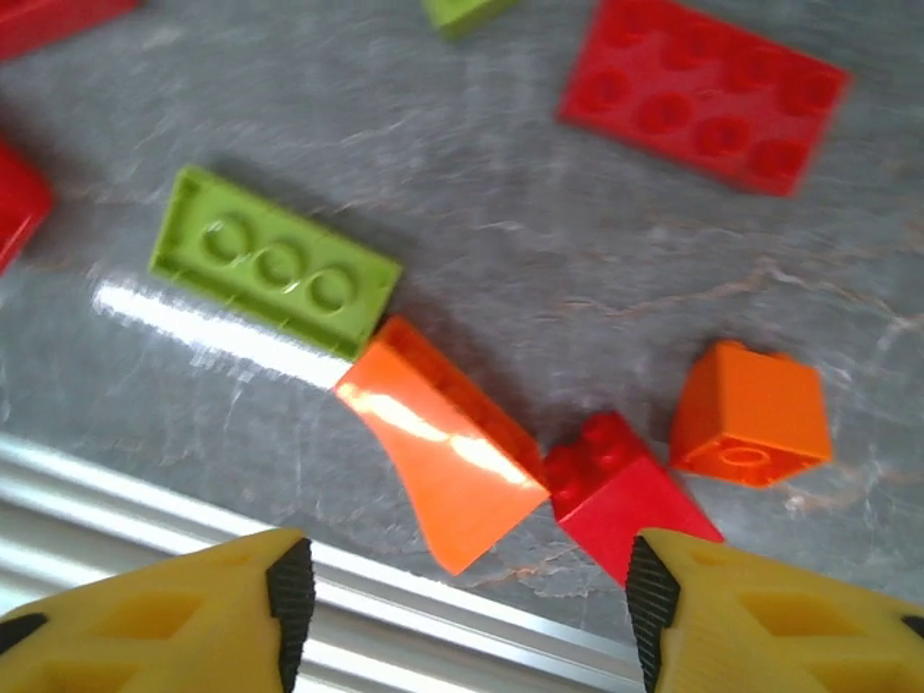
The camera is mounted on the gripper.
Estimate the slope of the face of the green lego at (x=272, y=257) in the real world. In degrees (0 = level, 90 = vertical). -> 3°
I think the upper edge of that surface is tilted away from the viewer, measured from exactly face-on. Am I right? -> No
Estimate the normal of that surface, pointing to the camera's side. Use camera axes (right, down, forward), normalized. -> (-0.05, 0.32, -0.95)
